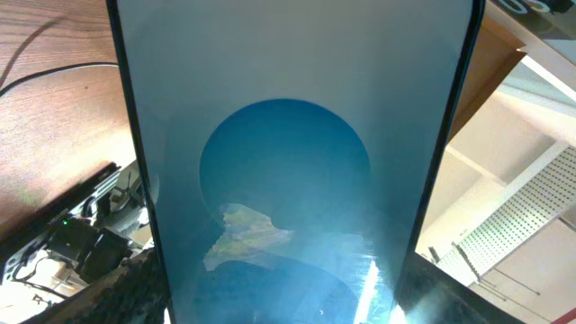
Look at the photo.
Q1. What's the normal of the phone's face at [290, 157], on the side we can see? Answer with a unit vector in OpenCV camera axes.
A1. [-0.03, 0.39, -0.92]

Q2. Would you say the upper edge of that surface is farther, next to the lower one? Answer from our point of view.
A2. No

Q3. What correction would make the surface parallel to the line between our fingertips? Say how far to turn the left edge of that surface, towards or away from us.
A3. Turn it towards us by 2°

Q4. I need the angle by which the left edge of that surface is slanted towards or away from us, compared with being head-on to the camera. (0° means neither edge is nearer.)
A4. Away by 2°

